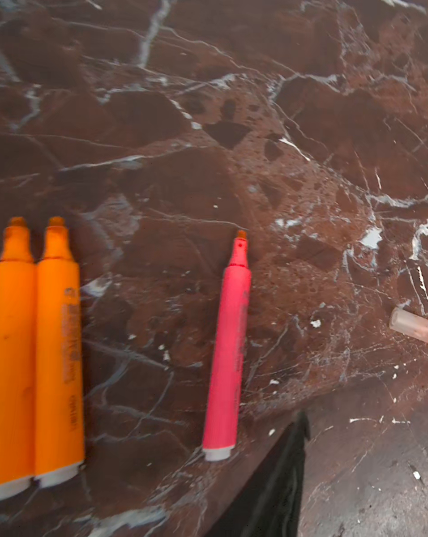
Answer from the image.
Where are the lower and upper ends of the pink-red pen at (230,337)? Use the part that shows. (218,461) and (242,230)
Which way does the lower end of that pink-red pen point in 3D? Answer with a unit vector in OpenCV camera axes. [-0.12, 0.94, -0.32]
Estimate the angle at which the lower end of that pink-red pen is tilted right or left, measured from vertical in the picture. 6° left
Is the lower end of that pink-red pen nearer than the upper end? yes
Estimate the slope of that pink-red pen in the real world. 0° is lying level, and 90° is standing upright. 0°
